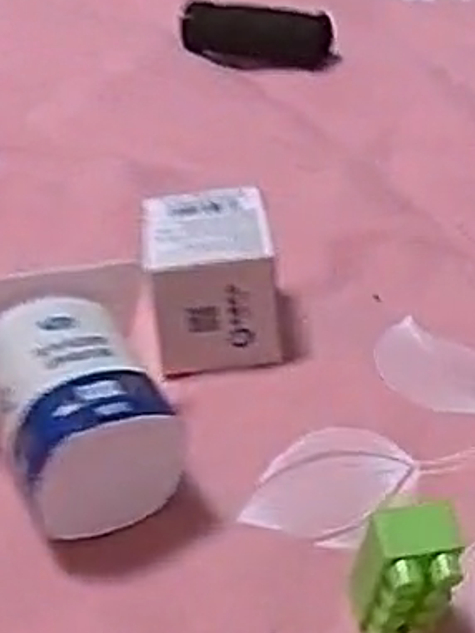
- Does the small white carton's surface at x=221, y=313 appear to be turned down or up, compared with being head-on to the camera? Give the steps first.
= Normal (right, down, forward): [0.09, 0.48, -0.87]
Result: Down.
